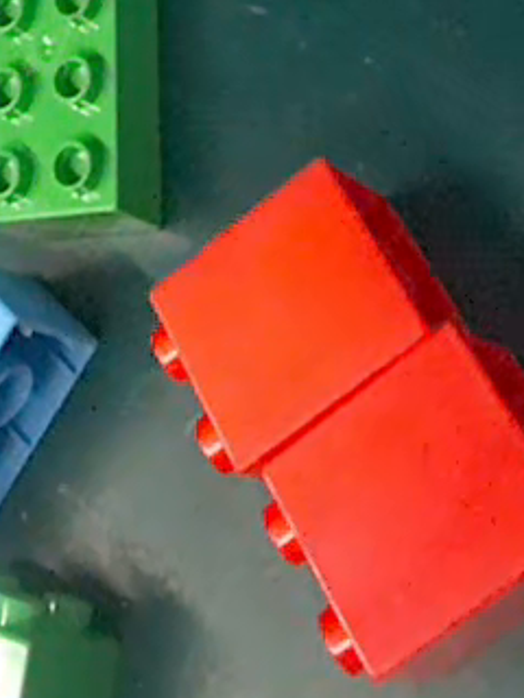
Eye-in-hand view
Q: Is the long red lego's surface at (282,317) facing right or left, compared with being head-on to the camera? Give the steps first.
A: Normal (right, down, forward): x=-0.38, y=-0.12, z=-0.92
Result: left
